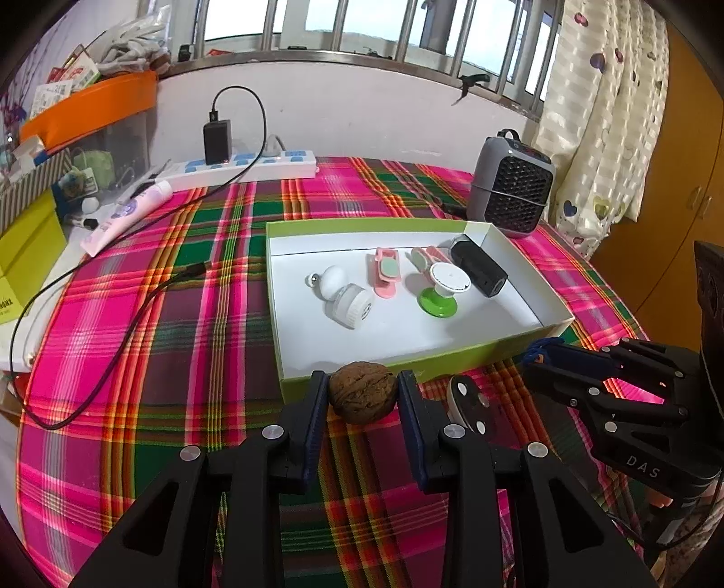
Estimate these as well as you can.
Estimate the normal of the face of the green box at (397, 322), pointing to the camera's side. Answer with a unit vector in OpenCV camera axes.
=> [0.15, -0.70, -0.70]
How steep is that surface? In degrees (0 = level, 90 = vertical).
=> 1 degree
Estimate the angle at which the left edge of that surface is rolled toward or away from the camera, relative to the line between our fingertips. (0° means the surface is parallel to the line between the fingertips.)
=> Toward by 8 degrees
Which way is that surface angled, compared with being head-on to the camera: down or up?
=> Up
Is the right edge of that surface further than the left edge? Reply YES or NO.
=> YES
